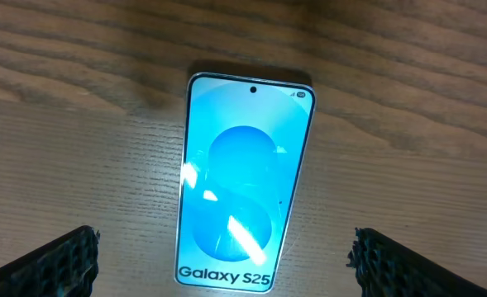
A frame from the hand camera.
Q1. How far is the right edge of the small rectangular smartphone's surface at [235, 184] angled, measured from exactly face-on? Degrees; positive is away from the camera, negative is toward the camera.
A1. 2

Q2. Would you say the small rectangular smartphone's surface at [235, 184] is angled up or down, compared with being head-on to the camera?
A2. Down.

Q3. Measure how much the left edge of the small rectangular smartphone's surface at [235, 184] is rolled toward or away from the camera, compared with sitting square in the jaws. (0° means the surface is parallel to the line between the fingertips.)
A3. 0°.

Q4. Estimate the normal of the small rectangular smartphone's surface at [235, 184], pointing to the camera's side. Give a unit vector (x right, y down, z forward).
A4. (0.06, 0.33, -0.94)

